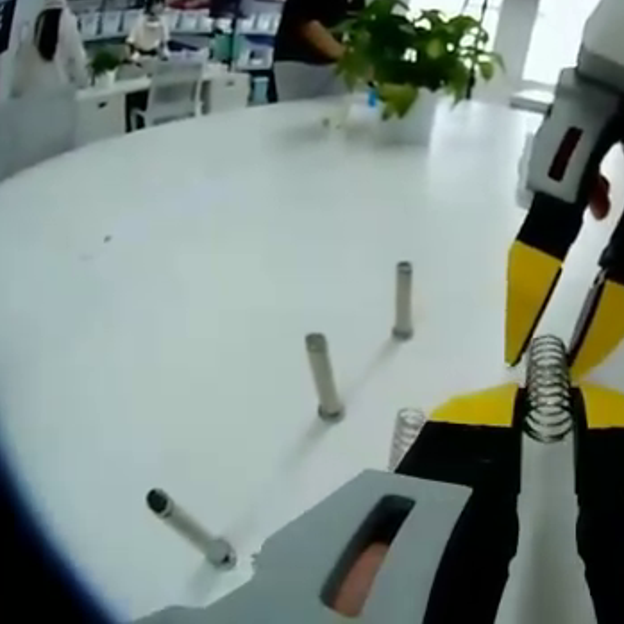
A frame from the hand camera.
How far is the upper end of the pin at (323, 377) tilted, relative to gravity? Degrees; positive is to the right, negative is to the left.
1
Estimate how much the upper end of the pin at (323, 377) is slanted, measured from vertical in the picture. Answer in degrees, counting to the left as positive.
13
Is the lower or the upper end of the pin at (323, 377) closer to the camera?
upper
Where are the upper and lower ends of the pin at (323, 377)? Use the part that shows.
(314, 333) and (334, 421)
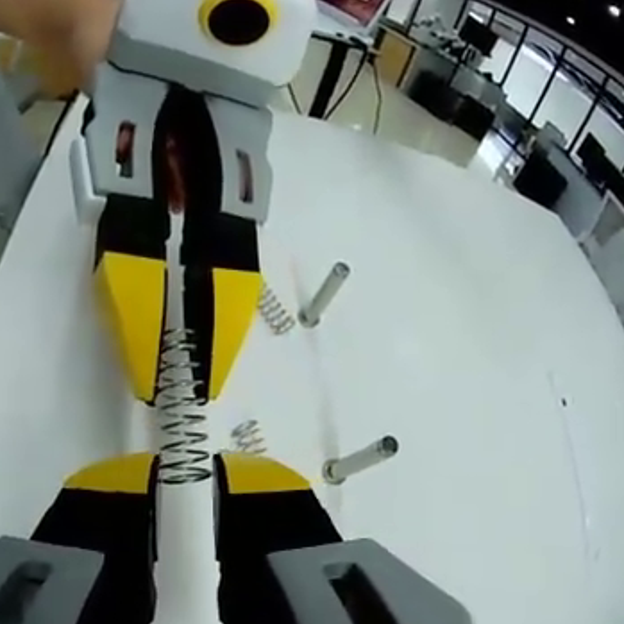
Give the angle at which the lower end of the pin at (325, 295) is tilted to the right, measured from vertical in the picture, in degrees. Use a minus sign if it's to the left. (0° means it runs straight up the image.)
-35
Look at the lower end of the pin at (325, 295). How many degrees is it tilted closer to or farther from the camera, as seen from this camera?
43 degrees farther
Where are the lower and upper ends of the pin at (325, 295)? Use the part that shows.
(302, 326) and (346, 263)
